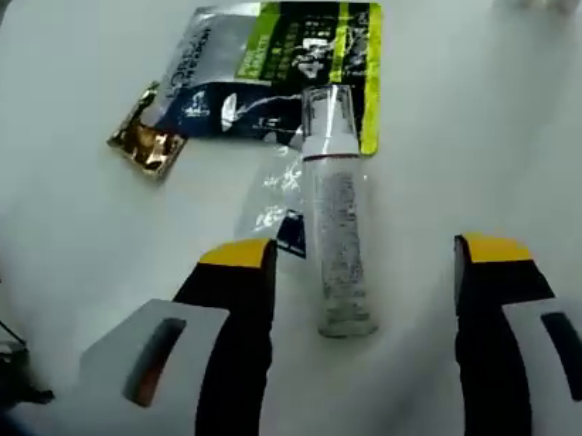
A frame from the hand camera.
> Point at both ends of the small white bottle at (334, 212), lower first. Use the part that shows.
(344, 336) and (327, 85)
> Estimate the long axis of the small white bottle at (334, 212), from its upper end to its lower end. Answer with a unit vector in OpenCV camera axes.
[0.01, 0.98, -0.20]
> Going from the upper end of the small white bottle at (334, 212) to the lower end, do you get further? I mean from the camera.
nope
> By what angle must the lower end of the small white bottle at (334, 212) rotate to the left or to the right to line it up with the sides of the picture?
turn it 4° left
